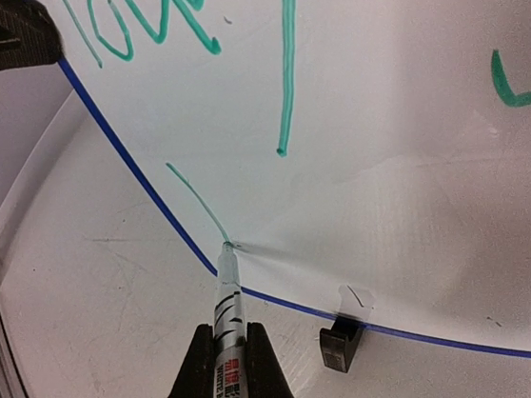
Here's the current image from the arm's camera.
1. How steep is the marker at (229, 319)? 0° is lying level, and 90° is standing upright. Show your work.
Ends: upper (228, 241); lower (231, 397)
Axis, lower to upper (right, down, forward): (-0.11, -0.38, 0.92)
Up: (-0.42, -0.39, -0.82)
Result: 34°
